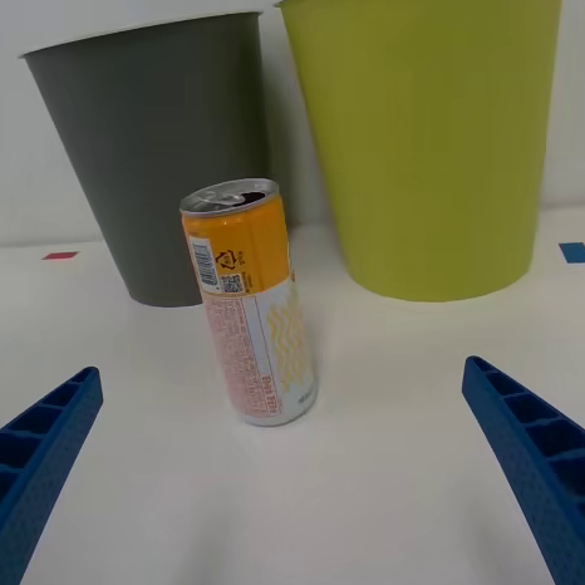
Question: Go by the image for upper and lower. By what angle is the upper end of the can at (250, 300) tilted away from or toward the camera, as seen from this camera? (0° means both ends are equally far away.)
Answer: toward by 30 degrees

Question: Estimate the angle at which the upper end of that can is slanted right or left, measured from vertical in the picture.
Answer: left by 13 degrees

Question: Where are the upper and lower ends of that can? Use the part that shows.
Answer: (223, 183) and (280, 424)

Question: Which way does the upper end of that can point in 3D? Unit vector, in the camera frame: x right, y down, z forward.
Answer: (-0.17, -0.87, -0.47)

